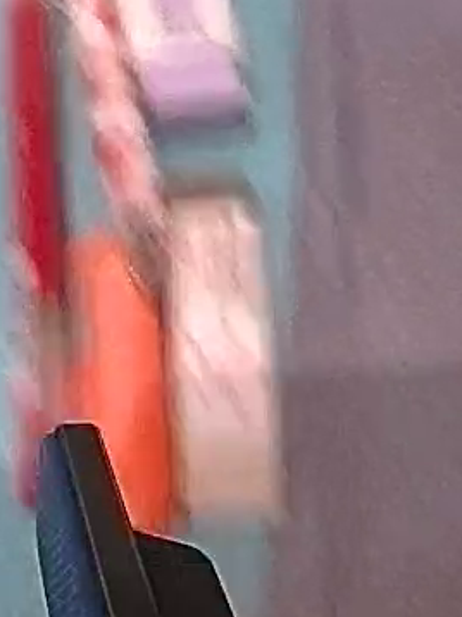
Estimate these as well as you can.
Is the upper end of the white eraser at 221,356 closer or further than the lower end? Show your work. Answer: Ends: upper 210,192; lower 227,521
Axis, lower to upper (right, down, forward): [-0.06, -0.85, 0.52]
Result: further
